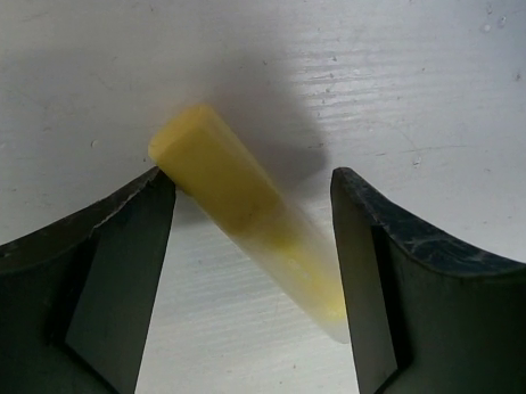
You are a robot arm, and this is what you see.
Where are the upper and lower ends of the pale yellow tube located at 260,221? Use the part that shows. 171,120 and 357,331
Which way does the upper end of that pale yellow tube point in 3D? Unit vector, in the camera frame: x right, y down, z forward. x=-0.55, y=-0.64, z=-0.54
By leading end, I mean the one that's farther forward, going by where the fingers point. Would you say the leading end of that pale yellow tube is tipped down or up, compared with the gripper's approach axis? Up
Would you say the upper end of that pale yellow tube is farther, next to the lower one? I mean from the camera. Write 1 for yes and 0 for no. 0
